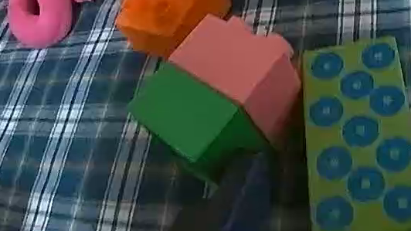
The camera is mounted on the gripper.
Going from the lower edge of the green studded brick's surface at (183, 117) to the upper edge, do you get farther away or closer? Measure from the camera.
farther away
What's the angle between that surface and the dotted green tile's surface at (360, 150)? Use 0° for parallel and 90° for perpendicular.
0 deg
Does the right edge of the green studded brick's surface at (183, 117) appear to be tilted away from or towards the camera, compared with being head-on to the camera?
towards the camera
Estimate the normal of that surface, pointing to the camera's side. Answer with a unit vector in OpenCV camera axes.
[-0.41, -0.48, -0.77]
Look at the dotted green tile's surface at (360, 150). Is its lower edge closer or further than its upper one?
closer
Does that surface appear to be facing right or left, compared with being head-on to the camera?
left
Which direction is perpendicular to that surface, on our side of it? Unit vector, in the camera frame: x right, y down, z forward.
[-0.41, -0.48, -0.77]
